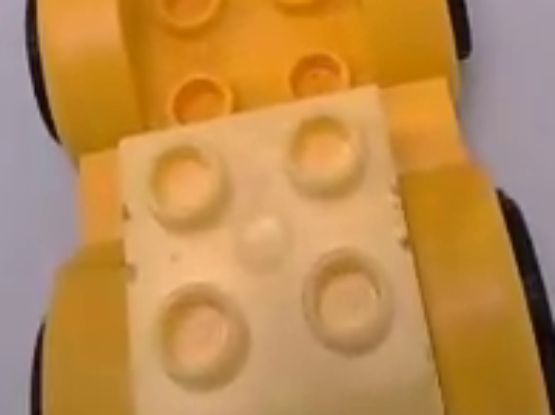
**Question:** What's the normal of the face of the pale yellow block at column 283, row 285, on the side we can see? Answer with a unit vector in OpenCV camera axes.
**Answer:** (-0.11, -0.23, -0.97)

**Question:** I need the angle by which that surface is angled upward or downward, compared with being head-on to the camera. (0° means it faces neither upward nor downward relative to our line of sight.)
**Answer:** 10 degrees upward

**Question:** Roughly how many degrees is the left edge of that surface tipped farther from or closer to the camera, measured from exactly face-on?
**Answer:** 6 degrees farther from the camera

